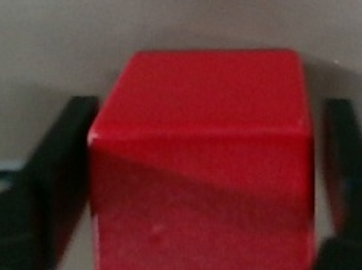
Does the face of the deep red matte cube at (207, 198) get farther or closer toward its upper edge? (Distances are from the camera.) closer
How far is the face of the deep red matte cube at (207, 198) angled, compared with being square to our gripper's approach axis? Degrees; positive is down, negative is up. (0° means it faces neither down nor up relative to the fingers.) 0
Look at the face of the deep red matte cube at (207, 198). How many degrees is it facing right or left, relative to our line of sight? left by 3°
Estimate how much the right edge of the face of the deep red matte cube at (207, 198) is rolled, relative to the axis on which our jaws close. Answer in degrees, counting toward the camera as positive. -1
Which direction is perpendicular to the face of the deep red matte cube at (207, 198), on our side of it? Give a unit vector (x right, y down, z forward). x=-0.08, y=0.44, z=-0.89
